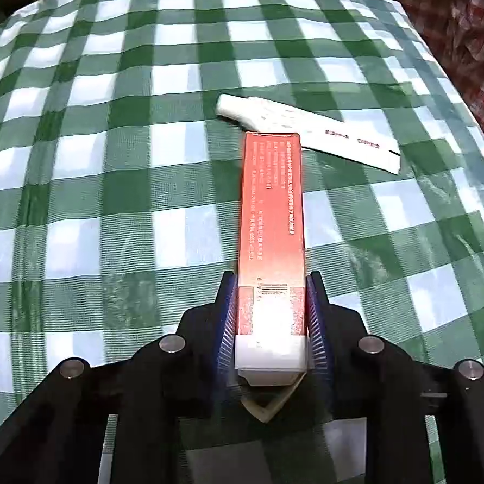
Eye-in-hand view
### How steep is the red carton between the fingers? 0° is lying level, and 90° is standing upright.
3°

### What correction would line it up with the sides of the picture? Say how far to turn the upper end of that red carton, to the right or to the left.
0°

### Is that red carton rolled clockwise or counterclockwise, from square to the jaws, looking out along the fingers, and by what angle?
0°

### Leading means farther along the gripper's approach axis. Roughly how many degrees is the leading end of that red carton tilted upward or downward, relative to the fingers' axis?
upward by 48°

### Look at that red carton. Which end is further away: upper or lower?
the upper end

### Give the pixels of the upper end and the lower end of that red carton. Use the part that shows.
column 272, row 133 and column 270, row 386

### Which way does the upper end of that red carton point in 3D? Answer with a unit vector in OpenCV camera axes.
[0.04, -0.95, 0.32]

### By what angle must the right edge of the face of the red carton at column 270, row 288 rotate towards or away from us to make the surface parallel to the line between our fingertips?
turn it towards us by 1°

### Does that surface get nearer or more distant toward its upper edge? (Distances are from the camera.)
more distant

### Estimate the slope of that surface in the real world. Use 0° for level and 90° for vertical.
7°

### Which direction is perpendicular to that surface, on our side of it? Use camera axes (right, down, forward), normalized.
[-0.06, -0.32, -0.95]

